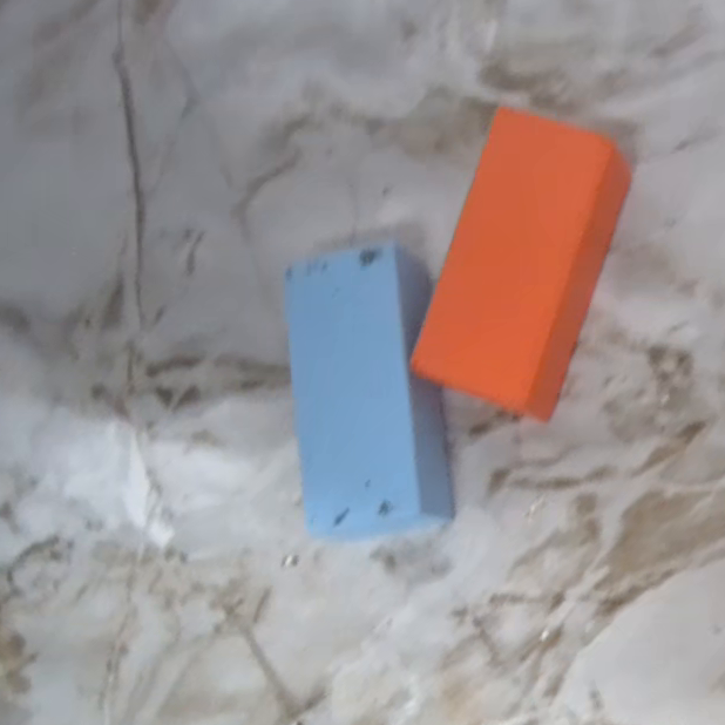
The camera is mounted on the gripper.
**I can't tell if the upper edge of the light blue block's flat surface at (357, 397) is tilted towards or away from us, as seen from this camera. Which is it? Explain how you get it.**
Normal (right, down, forward): [-0.56, -0.26, -0.79]
Result: Away.

